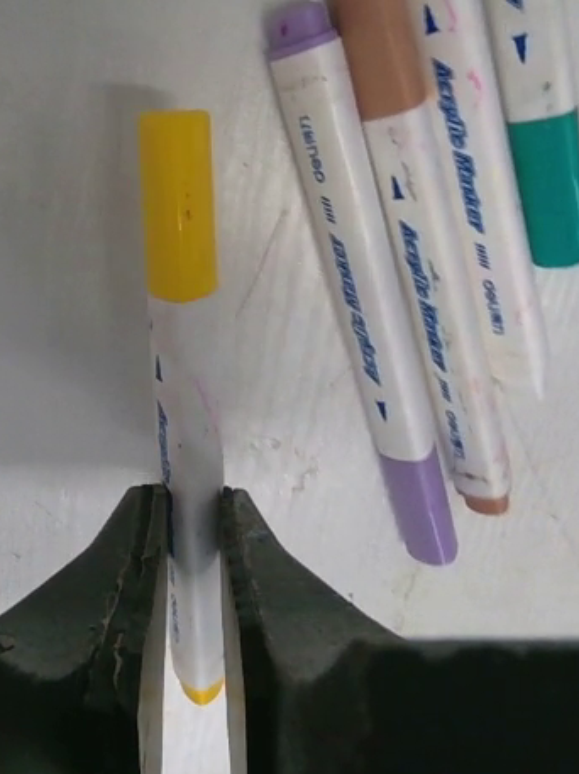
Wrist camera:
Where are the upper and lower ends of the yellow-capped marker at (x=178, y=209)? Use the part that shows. (x=169, y=111) and (x=185, y=301)
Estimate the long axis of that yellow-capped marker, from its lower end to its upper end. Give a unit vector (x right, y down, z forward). [-0.03, -0.95, -0.32]
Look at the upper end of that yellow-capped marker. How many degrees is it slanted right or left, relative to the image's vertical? 5° left
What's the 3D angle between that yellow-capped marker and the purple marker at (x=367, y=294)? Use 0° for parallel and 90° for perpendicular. 16°
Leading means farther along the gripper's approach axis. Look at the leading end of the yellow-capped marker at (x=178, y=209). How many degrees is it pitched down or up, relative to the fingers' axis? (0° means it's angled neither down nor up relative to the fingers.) 60° up
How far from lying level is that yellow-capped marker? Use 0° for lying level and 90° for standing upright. 3°
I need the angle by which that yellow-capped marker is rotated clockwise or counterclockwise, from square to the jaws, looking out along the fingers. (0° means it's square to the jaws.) 5° counterclockwise
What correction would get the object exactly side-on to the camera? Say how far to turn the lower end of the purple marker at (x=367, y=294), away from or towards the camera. Turn it 23° towards the camera
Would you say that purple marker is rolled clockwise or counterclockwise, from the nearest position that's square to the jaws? Counterclockwise
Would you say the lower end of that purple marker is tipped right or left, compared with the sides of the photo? Right
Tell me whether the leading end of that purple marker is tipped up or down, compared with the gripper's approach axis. Up
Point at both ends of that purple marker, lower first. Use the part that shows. (x=437, y=565) and (x=291, y=6)
